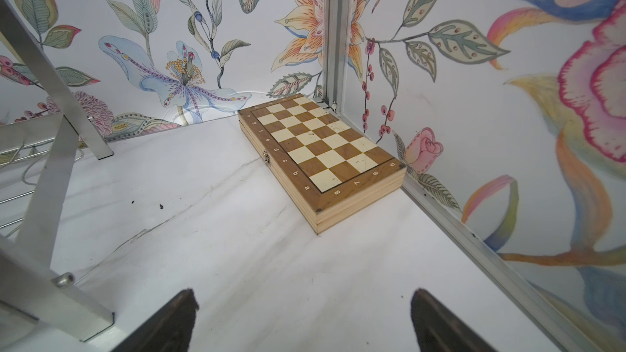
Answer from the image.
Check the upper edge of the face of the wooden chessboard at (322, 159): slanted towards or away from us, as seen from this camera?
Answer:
away
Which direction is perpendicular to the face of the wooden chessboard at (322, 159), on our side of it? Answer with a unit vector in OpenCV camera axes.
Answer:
(-0.02, -0.75, -0.66)
